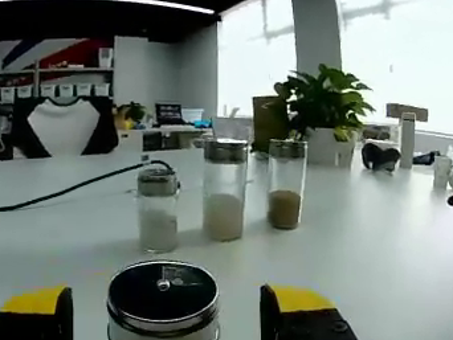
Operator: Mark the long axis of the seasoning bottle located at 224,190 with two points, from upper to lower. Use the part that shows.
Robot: 226,139 and 221,240
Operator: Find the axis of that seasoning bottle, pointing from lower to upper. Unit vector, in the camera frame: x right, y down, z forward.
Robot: x=0.04, y=-0.98, z=-0.20
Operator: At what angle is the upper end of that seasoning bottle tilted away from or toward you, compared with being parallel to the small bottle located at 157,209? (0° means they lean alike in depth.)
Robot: 0 deg.
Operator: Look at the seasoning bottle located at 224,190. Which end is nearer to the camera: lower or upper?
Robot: The upper end.
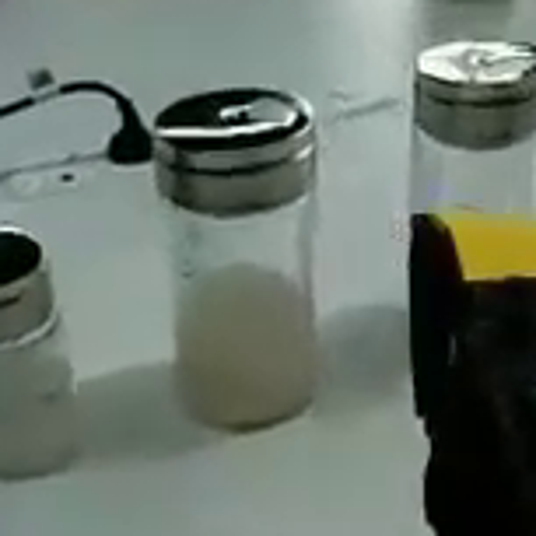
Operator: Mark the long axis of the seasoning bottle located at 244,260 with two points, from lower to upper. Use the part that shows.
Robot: 252,428 and 233,91
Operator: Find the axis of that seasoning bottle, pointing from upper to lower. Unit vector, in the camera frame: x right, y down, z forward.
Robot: x=0.05, y=0.83, z=0.56
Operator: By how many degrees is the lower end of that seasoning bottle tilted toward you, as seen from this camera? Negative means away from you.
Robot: -36
